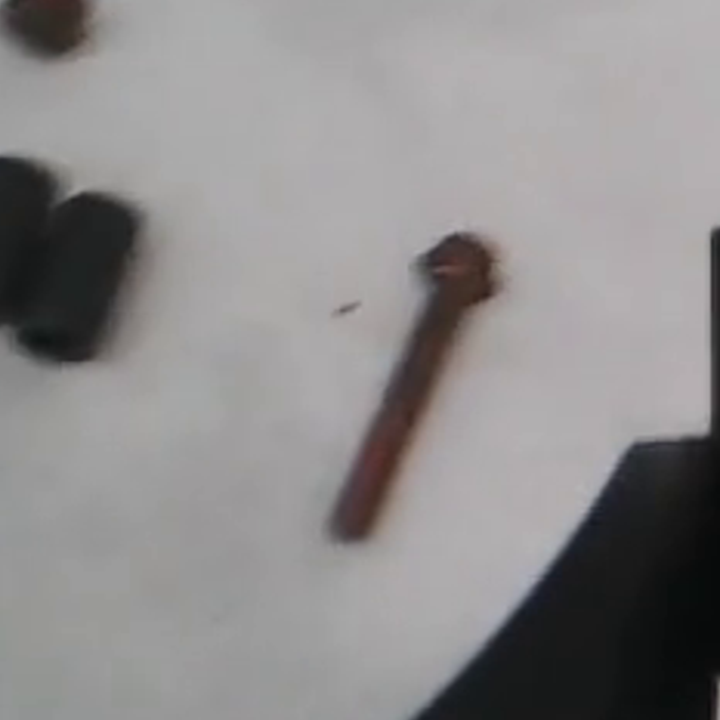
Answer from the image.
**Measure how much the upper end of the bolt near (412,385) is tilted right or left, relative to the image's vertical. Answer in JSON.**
{"direction": "right", "degrees": 24}

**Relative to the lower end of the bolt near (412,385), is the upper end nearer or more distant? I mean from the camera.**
more distant

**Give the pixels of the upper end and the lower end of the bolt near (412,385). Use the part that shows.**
(477,237) and (343,540)

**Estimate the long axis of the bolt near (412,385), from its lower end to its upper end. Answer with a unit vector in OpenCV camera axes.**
(0.36, -0.82, 0.44)

